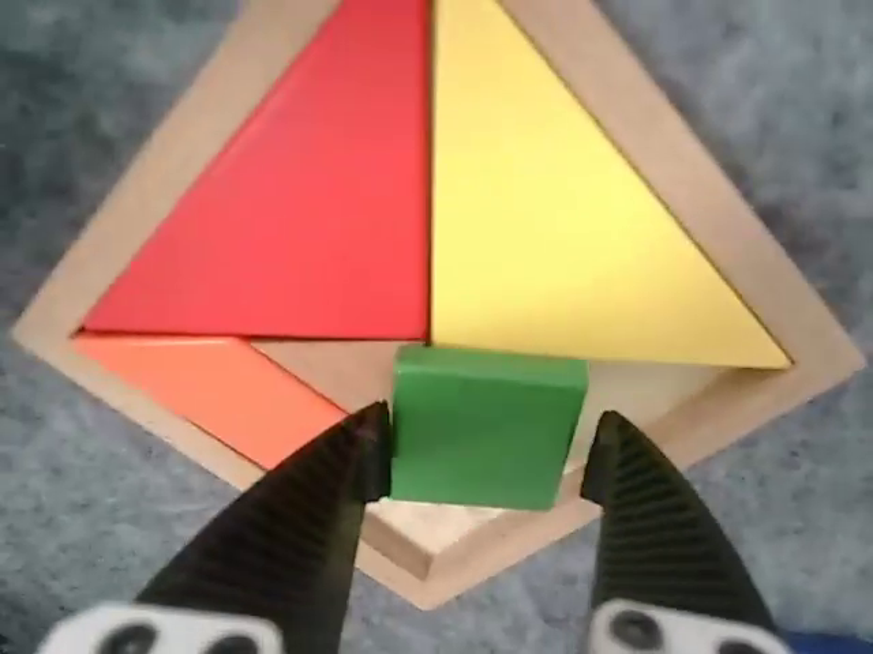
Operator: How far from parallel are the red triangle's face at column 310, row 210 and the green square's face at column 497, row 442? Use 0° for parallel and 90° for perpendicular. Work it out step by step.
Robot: Normal (right, down, forward): (-0.06, 0.50, -0.86)
Other normal: (-0.03, 0.54, -0.84)
Result: 3 degrees
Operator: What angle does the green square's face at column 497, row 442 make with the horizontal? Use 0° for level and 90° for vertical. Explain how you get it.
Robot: Normal (right, down, forward): (-0.03, 0.54, -0.84)
Up: (-0.04, 0.52, -0.85)
Result: 2 degrees
